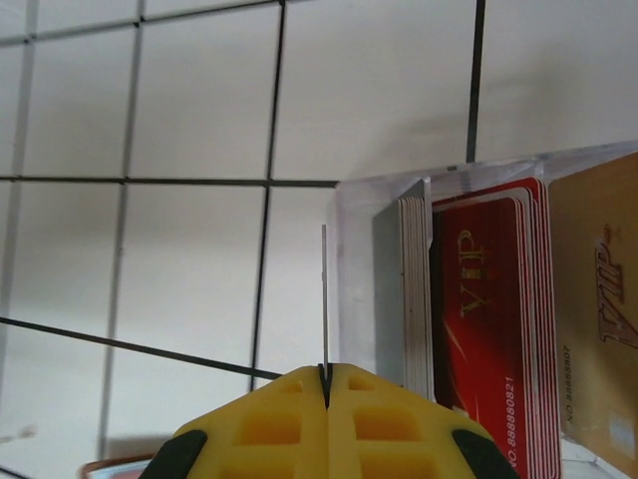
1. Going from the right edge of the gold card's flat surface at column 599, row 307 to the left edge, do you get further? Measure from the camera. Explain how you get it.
Normal (right, down, forward): (-1.00, 0.02, -0.07)
Result: yes
